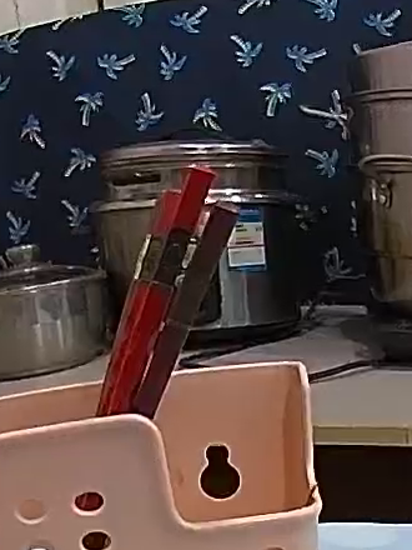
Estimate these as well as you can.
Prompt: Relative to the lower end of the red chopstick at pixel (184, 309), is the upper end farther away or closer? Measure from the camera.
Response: closer

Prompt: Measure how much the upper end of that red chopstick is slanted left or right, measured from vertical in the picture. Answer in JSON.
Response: {"direction": "right", "degrees": 23}

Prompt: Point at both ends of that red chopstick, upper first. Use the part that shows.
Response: (230, 205) and (141, 415)

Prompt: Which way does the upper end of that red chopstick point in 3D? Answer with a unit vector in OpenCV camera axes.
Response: x=0.36, y=-0.89, z=-0.27

